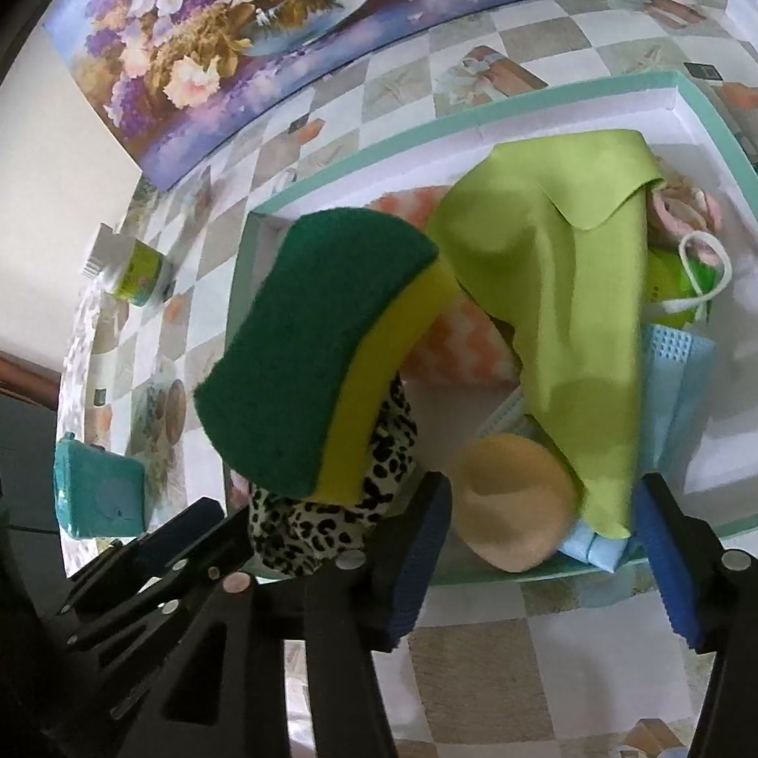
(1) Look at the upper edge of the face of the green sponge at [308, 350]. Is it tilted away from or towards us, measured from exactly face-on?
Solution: away from us
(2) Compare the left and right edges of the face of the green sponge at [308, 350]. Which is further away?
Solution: the left edge
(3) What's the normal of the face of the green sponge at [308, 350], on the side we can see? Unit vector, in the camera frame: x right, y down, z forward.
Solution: [-0.49, -0.28, -0.82]
